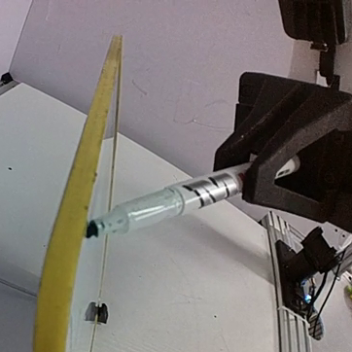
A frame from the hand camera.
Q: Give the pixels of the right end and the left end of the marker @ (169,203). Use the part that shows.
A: (254,173) and (84,232)
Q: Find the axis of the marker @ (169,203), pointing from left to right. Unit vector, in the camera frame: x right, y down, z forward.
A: x=0.72, y=-0.21, z=0.66
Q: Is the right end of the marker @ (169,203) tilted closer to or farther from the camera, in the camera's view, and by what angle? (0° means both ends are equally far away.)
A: 42 deg farther
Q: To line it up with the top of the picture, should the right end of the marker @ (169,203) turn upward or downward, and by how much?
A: turn it 19 deg down
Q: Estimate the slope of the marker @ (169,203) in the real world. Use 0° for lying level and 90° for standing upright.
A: 14 deg
